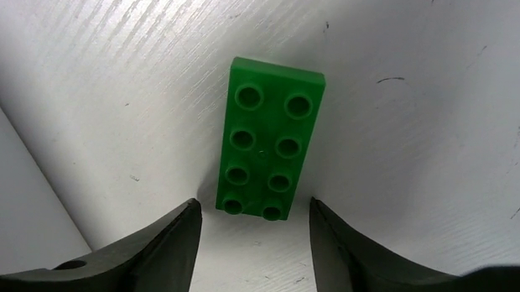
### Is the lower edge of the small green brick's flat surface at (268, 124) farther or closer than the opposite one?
farther

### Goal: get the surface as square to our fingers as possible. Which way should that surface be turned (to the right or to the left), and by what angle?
turn it right by 3 degrees

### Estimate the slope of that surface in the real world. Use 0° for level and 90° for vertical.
2 degrees

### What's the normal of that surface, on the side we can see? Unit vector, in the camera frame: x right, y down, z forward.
x=-0.08, y=0.49, z=-0.87

